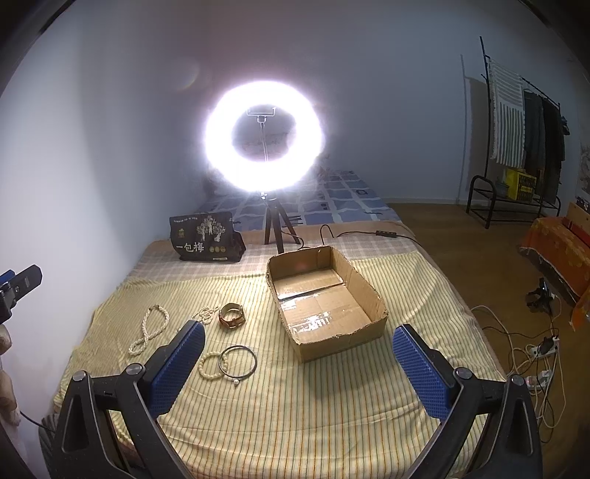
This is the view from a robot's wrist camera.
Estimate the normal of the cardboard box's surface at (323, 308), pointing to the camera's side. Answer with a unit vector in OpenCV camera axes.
(-0.08, -0.88, -0.47)
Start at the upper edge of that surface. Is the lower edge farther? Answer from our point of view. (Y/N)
N
